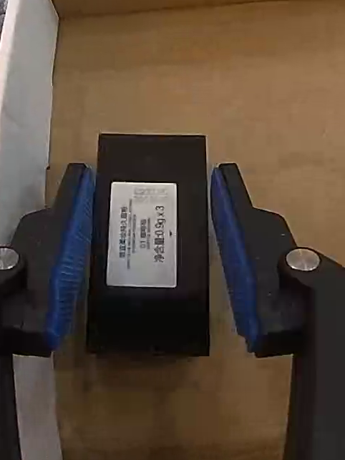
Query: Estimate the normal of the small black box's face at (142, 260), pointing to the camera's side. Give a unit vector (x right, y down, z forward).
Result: x=0.03, y=-0.19, z=-0.98
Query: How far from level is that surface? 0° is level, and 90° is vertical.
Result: 1°
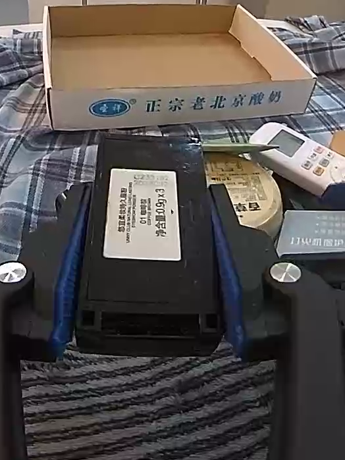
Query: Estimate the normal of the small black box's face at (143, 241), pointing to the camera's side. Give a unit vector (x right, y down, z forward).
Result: x=0.10, y=-0.59, z=-0.80
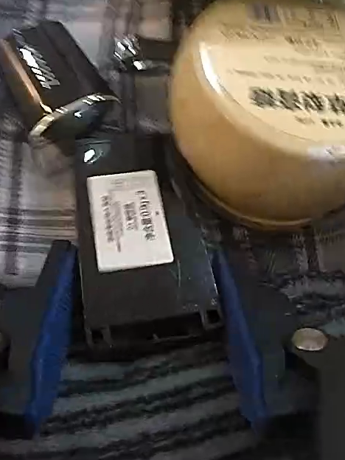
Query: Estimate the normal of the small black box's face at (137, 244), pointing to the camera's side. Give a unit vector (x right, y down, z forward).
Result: x=0.02, y=-0.48, z=-0.88
